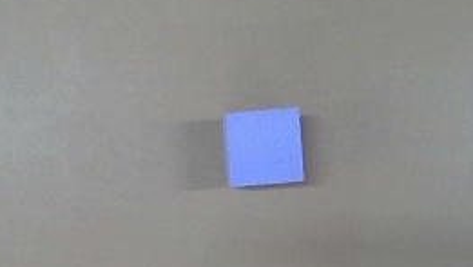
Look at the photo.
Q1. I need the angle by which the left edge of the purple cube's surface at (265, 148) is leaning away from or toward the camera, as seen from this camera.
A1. 6° toward.

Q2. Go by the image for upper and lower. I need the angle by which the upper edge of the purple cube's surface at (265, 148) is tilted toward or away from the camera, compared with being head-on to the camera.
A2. 0°.

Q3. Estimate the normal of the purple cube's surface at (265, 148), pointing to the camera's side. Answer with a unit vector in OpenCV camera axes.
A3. [0.06, -0.03, -1.00]

